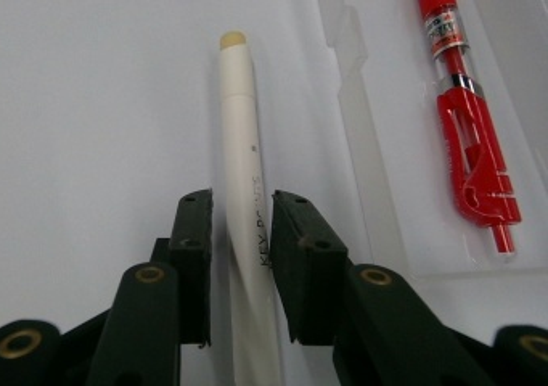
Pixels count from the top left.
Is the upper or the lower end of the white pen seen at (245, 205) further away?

the upper end

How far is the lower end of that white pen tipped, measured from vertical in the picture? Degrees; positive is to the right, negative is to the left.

4

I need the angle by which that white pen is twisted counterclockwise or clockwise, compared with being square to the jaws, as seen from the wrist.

3° counterclockwise

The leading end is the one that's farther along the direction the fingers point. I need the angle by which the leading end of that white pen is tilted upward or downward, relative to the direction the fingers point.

55° upward

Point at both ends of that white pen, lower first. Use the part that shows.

(258, 385) and (232, 32)

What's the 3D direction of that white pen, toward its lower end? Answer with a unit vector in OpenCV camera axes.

[0.09, 0.96, -0.28]

